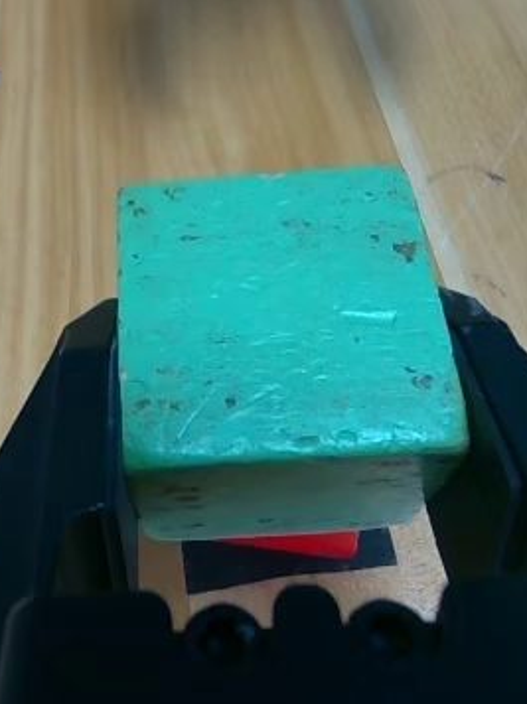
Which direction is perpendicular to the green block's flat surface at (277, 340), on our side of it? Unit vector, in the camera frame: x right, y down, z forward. x=0.01, y=-0.45, z=-0.89
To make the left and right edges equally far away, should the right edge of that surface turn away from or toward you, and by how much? Turn it 2° toward me
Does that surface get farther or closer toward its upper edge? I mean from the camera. Farther
